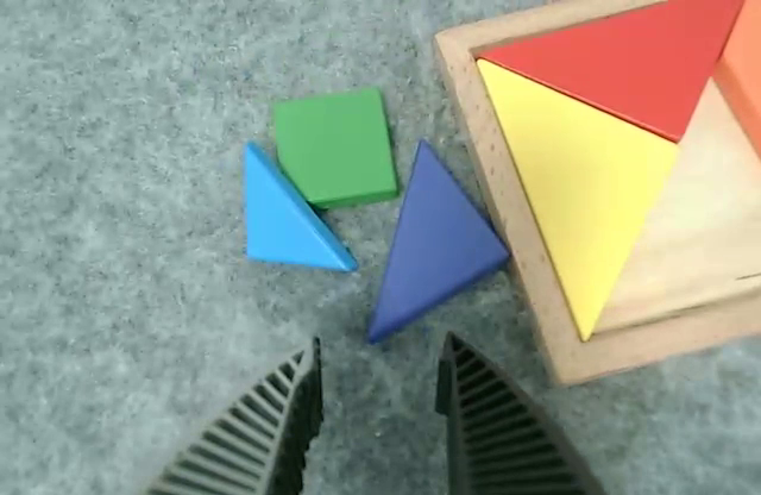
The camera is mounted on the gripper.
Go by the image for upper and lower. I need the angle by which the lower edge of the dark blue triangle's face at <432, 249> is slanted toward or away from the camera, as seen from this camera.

Toward by 21 degrees.

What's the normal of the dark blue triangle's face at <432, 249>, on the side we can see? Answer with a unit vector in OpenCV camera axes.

x=-0.10, y=-0.37, z=-0.93

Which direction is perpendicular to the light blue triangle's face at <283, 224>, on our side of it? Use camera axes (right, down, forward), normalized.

x=-0.27, y=0.08, z=-0.96

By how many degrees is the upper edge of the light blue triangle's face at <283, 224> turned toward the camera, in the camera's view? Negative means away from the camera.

3

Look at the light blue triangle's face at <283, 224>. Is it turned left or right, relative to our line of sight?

Left.

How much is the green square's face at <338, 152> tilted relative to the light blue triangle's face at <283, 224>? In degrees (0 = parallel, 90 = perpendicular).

25 degrees.

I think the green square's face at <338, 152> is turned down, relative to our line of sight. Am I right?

No.

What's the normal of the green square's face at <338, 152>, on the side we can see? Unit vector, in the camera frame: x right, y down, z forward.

x=-0.04, y=-0.28, z=-0.96

